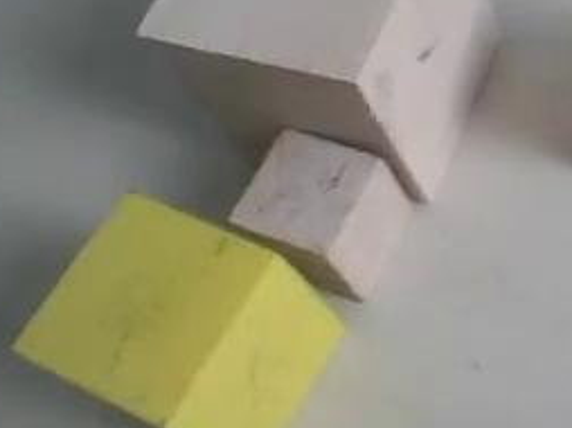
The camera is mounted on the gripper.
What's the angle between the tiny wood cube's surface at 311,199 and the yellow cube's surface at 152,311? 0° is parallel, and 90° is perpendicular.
1 degree.
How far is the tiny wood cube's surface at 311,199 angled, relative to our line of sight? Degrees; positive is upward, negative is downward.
30
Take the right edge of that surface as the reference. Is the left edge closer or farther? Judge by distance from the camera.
Farther.
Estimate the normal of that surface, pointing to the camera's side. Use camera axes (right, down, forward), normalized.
x=-0.36, y=-0.46, z=-0.81
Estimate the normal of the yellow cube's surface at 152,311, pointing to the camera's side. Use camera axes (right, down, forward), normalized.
x=-0.38, y=-0.46, z=-0.80
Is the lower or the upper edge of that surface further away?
Upper.
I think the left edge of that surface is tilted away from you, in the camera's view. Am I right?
Yes.
